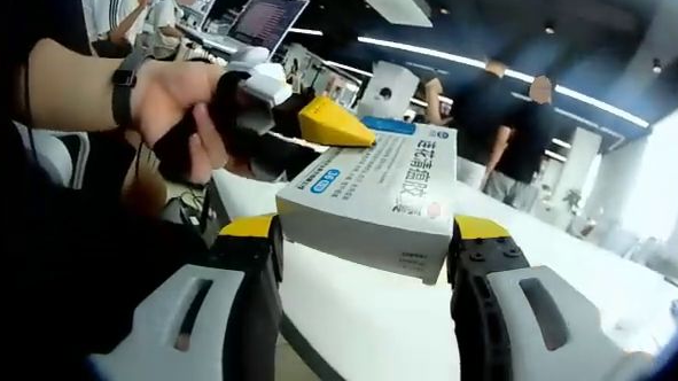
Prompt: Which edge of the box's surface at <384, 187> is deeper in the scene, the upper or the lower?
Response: the upper edge

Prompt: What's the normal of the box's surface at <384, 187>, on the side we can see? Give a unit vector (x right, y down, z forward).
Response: x=-0.05, y=-0.78, z=-0.62

